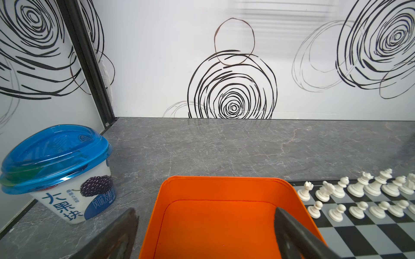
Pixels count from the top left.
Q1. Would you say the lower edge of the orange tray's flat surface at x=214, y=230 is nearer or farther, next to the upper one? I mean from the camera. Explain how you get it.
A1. Normal (right, down, forward): (0.03, -0.85, -0.52)
Result: nearer

